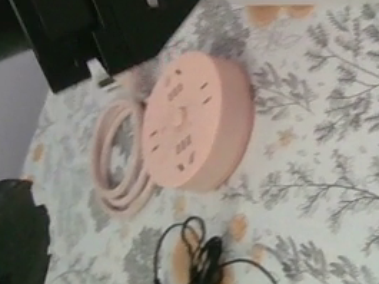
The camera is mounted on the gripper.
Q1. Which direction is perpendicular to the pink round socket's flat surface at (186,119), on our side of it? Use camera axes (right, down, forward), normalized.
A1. (-0.81, -0.16, -0.56)

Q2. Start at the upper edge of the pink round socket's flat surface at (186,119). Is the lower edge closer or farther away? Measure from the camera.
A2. closer

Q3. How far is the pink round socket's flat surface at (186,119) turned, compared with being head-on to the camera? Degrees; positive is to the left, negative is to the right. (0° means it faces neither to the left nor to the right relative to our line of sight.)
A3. 56

